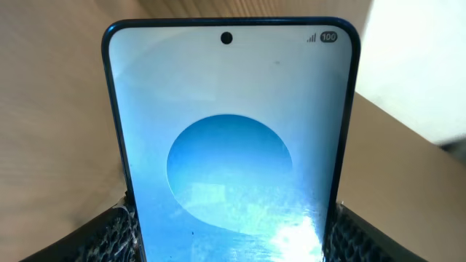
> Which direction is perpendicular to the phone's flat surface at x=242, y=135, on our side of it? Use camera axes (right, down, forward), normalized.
(-0.03, 0.34, -0.94)
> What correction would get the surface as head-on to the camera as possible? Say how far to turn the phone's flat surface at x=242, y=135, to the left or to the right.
0°
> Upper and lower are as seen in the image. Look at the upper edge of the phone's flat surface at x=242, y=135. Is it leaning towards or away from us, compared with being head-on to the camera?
Towards
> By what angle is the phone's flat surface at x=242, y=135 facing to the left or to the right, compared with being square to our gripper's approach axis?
Left by 1°
